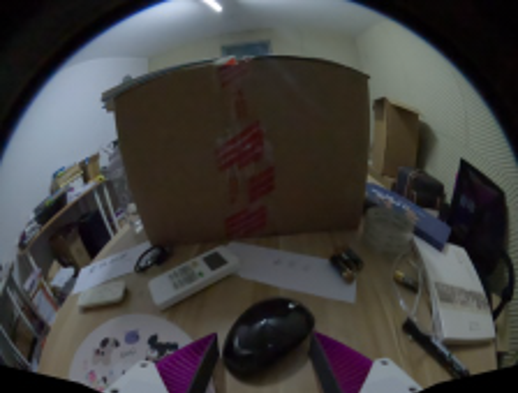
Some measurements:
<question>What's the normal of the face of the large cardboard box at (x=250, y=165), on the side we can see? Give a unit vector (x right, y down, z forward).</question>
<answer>(0.06, 0.37, -0.93)</answer>
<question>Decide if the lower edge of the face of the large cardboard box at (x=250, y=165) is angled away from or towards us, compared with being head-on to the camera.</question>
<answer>Away.</answer>
